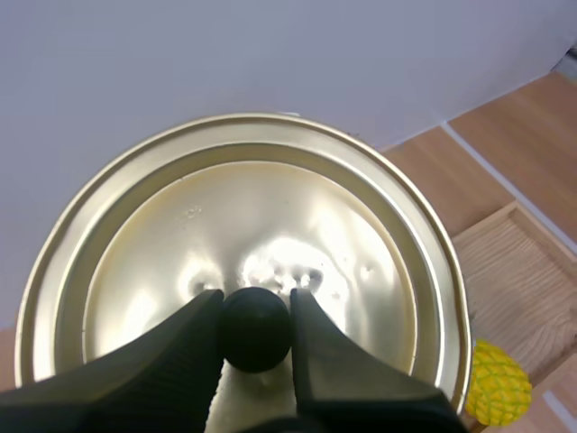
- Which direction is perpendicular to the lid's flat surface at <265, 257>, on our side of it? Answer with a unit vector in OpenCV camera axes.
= x=0.04, y=-0.13, z=-0.99
